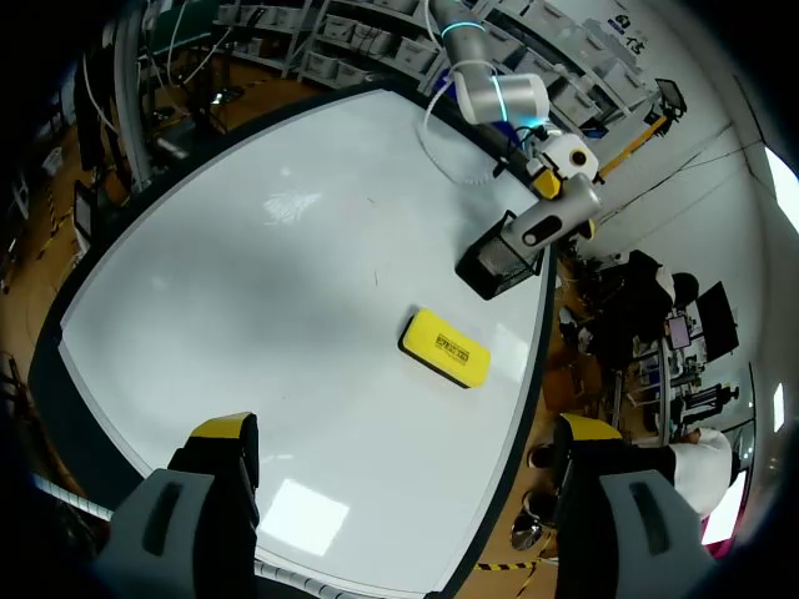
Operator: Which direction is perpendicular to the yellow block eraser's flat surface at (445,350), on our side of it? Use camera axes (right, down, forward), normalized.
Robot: x=0.31, y=-0.33, z=-0.89
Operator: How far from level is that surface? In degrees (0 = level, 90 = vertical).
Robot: 7 degrees.
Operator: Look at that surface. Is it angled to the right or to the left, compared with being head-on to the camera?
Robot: To the right.
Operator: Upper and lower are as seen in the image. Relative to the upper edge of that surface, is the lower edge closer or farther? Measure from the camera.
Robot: Closer.
